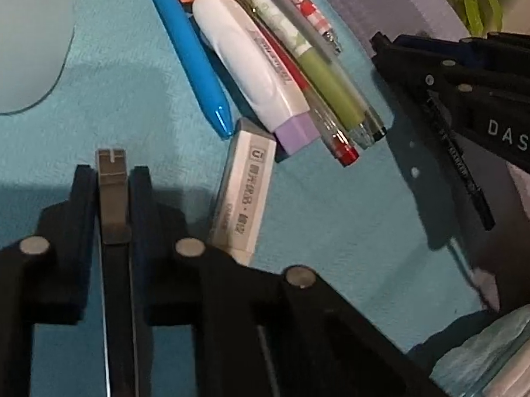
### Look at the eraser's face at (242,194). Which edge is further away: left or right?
Right.

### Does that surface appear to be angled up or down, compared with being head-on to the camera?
Up.

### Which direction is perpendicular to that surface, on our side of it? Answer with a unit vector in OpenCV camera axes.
x=0.41, y=-0.19, z=-0.89

